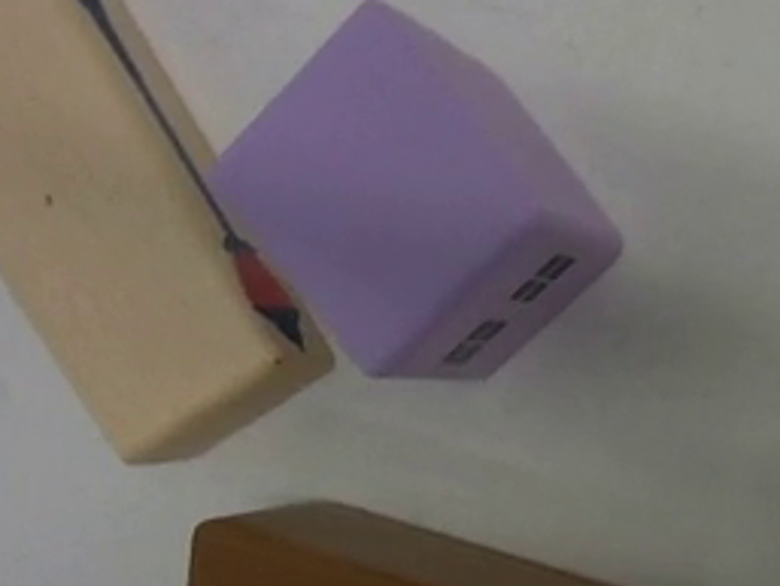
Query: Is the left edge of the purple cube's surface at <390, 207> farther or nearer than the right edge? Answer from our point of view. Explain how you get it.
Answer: Normal (right, down, forward): (-0.44, -0.06, -0.90)
Result: farther
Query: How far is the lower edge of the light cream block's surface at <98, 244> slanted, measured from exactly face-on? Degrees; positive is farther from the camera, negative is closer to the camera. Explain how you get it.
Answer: Normal (right, down, forward): (-0.46, -0.04, -0.89)
Result: -3
